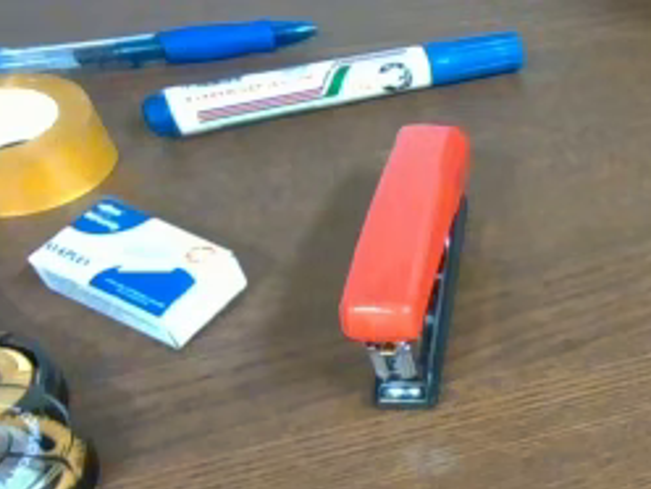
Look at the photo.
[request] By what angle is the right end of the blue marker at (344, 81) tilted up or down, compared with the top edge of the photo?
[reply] Up by 11 degrees
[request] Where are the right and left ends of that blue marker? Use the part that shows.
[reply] (523, 47) and (145, 119)
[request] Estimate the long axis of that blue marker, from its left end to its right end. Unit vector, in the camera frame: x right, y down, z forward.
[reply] (0.95, -0.30, 0.03)
